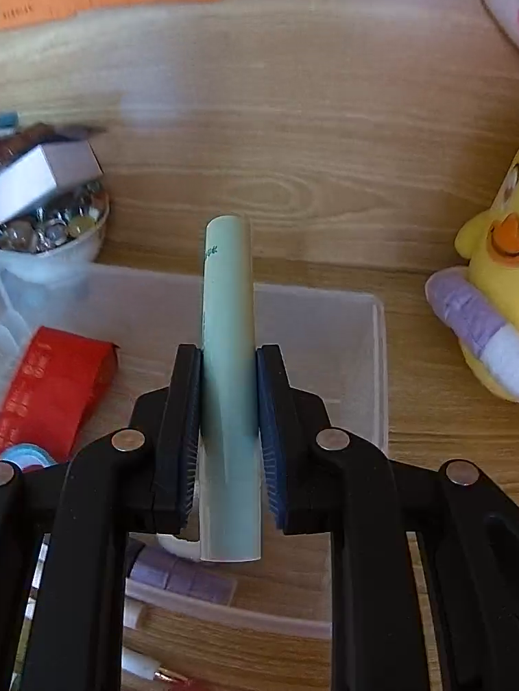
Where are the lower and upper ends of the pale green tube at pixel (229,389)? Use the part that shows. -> (231,561) and (227,216)
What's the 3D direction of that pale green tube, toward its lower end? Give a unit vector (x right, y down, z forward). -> x=0.04, y=0.94, z=-0.35
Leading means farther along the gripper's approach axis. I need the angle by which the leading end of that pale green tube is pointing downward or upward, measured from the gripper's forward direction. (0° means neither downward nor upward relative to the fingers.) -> 42° up
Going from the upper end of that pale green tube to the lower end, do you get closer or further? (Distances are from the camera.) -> Closer
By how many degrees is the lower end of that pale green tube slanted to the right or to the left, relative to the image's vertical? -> 1° right
